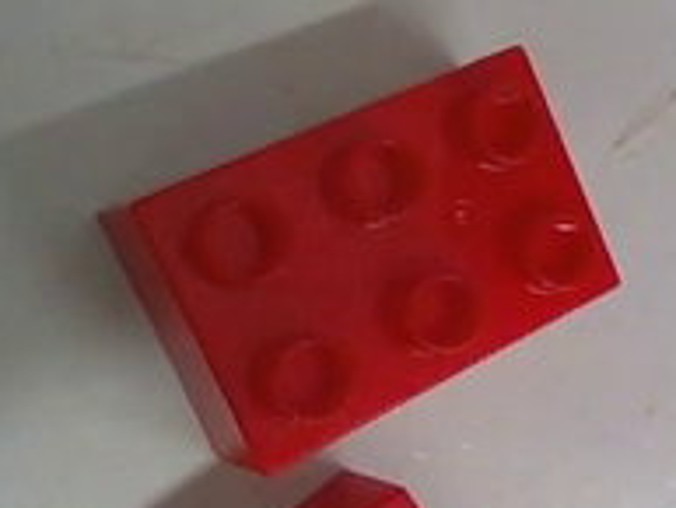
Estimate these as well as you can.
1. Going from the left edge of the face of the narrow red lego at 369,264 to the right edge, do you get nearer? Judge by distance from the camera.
No.
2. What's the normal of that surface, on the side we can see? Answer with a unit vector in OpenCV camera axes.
[0.28, -0.07, -0.96]
